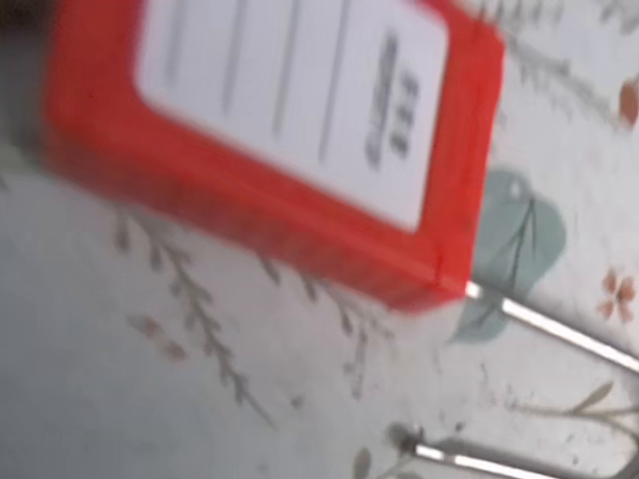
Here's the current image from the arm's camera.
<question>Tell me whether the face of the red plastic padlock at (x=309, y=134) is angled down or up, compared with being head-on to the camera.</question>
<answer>Up</answer>
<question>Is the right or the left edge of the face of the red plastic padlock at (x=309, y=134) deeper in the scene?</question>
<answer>Right</answer>
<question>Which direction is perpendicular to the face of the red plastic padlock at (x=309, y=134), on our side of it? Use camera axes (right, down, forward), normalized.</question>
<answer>x=0.27, y=-0.23, z=-0.94</answer>
